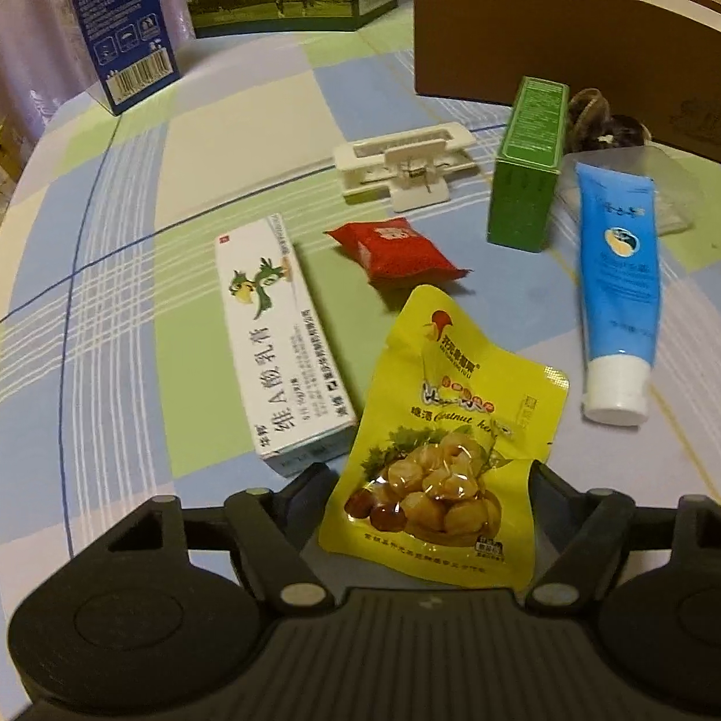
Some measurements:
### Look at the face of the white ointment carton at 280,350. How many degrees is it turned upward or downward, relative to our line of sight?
33 deg up

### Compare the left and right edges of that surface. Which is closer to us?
Right

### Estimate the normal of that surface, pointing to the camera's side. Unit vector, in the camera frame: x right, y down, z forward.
x=-0.14, y=-0.50, z=-0.86

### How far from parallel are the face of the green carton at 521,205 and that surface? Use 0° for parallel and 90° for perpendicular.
90 deg

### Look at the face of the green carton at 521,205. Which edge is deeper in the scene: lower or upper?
Lower

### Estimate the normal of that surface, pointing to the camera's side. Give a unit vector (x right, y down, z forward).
x=-0.32, y=0.84, z=-0.44

